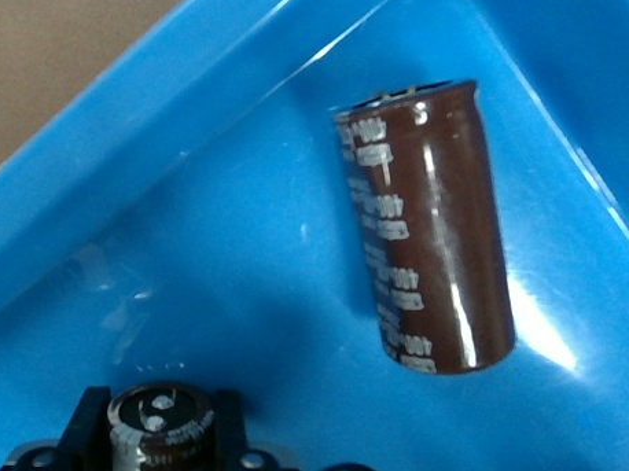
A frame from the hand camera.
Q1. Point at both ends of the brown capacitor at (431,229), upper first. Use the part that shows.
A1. (408,88) and (453,373)

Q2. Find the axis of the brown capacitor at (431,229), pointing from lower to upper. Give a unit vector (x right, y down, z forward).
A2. x=-0.19, y=-0.94, z=-0.28

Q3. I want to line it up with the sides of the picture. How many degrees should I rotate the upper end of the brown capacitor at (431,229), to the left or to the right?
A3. Turn it to the right by 9 degrees

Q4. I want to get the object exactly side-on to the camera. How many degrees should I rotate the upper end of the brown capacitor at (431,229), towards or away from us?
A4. Turn it away from us by 19 degrees

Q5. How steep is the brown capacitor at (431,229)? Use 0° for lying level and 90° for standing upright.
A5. 1 degree

